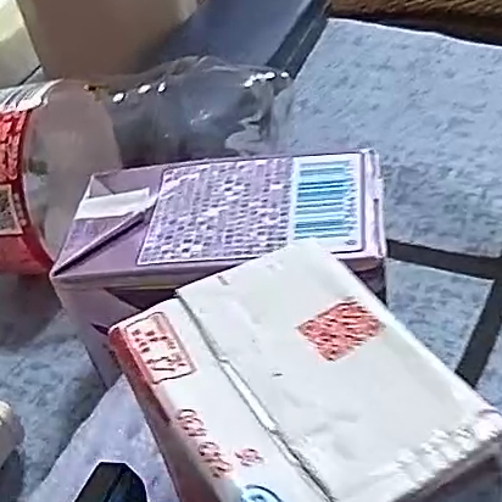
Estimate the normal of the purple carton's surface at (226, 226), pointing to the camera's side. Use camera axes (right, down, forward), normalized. (-0.20, -0.69, -0.69)
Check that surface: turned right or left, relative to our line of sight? left
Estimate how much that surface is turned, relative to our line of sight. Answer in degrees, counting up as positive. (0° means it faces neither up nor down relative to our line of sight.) 47
